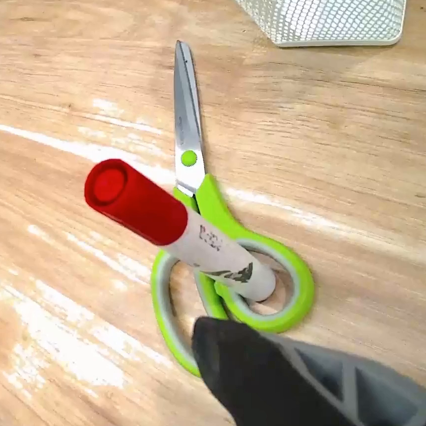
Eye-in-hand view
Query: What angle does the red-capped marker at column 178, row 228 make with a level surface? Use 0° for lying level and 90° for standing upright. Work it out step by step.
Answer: Ends: left column 91, row 169; right column 271, row 293
Axis, right to left (right, down, forward): x=-0.41, y=-0.35, z=-0.84
Up: x=-0.38, y=-0.33, z=-0.87
Result: 87 deg.
